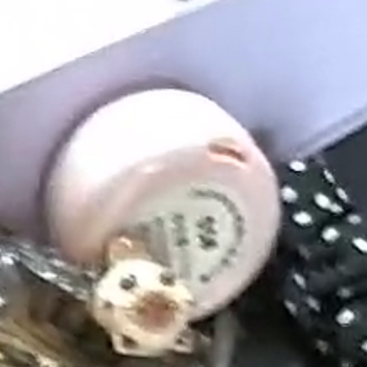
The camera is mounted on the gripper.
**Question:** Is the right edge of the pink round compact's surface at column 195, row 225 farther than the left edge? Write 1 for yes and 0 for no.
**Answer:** 1

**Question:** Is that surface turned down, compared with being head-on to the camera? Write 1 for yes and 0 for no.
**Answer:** 1

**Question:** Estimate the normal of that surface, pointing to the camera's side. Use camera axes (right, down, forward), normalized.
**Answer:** (0.43, 0.48, -0.76)

